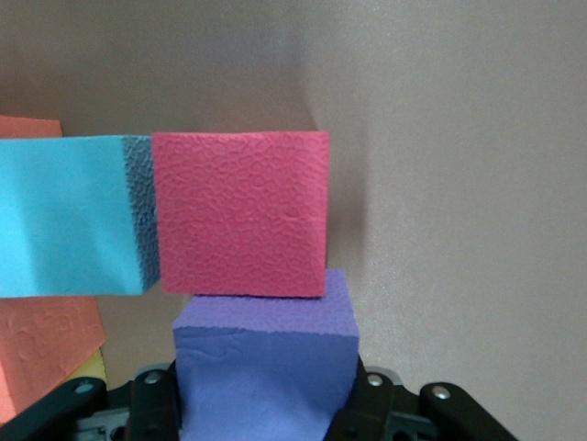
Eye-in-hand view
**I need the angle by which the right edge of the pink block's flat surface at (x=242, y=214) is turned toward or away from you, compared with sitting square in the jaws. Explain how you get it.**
Normal (right, down, forward): [-0.08, 0.19, -0.98]
Line between the fingertips: [1.00, -0.02, -0.01]
Result: toward by 4 degrees

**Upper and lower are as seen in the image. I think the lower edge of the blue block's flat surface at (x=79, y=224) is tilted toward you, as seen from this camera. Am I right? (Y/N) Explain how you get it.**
Normal (right, down, forward): [-0.03, 0.20, -0.98]
Result: N

